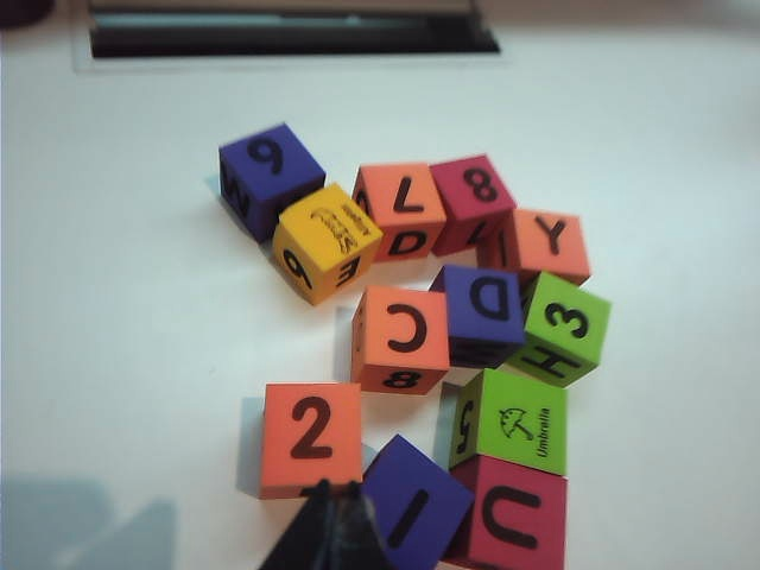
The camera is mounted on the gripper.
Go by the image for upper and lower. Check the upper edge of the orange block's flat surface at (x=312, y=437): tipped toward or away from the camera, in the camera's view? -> away
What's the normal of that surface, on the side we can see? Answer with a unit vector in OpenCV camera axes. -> x=0.19, y=-0.50, z=-0.85
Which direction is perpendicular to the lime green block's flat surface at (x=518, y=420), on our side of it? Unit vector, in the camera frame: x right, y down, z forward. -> x=0.19, y=-0.49, z=-0.85
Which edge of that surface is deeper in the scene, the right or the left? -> right
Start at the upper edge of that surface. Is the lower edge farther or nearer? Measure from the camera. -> nearer
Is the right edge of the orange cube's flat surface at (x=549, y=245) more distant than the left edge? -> yes
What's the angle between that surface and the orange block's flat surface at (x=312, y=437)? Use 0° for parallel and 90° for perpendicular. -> 2°
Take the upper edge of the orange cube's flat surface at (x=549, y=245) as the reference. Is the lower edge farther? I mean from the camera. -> no
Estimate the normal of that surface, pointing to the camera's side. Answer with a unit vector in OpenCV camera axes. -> x=0.21, y=-0.48, z=-0.85
